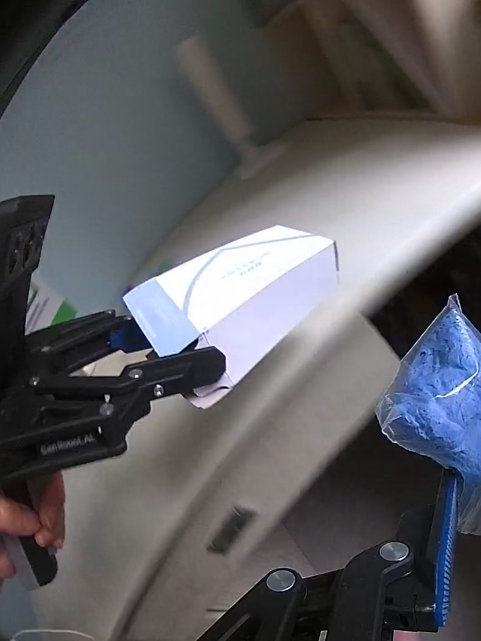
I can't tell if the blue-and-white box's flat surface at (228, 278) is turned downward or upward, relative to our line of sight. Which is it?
Upward

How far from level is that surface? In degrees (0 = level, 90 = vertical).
30°

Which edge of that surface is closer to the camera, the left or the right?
The right edge

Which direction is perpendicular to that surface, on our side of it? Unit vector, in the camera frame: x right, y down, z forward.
x=-0.21, y=-0.74, z=-0.64

